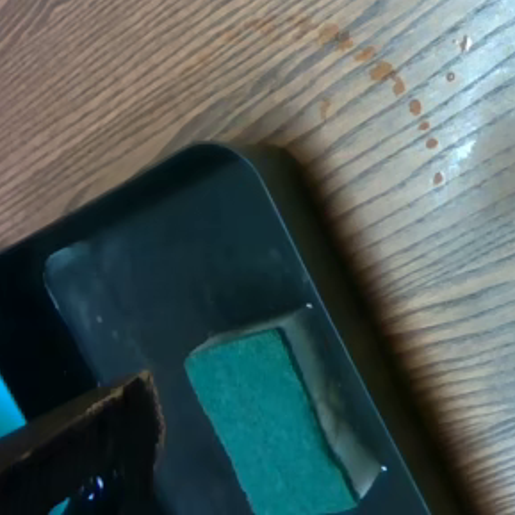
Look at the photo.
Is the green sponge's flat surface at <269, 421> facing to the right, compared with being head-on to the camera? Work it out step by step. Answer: Normal (right, down, forward): x=-0.51, y=0.31, z=-0.81
Result: nope
